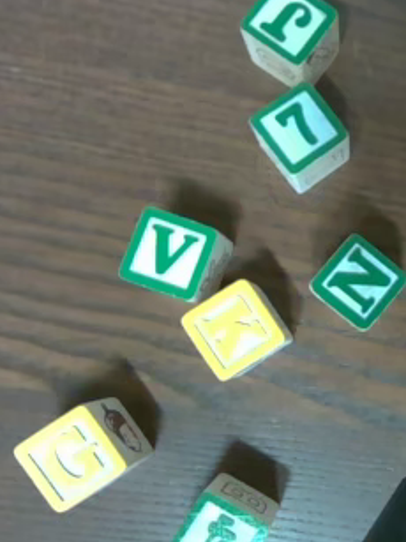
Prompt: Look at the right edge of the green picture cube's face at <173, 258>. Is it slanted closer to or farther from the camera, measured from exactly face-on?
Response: closer

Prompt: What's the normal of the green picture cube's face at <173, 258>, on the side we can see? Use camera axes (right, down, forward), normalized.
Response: (-0.24, -0.12, -0.96)

